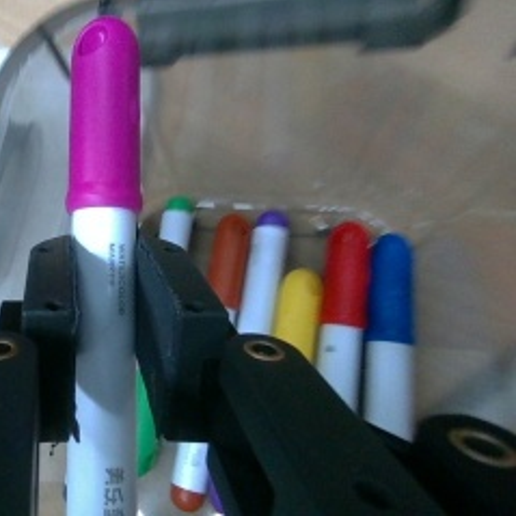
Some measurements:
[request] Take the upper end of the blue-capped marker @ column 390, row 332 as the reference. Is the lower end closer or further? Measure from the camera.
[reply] Closer.
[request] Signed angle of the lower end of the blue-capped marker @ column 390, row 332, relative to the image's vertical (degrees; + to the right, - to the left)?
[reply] -1
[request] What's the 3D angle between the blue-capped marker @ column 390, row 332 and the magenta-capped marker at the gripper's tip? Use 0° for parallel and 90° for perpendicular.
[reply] 11 degrees.
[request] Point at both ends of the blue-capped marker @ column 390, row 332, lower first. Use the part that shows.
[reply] column 388, row 435 and column 392, row 234
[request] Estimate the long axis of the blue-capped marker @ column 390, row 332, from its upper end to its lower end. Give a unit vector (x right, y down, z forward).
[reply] x=-0.07, y=0.96, z=-0.26
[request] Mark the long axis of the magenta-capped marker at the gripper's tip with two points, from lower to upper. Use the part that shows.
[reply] column 107, row 210 and column 105, row 16
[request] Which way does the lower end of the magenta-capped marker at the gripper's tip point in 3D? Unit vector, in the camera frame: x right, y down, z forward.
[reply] x=0.05, y=0.99, z=-0.12
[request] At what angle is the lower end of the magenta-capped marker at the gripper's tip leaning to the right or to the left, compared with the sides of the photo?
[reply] Right by 1 degree.
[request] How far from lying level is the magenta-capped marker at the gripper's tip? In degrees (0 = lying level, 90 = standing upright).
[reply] 11 degrees.
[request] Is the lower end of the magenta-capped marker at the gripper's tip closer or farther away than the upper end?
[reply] Closer.
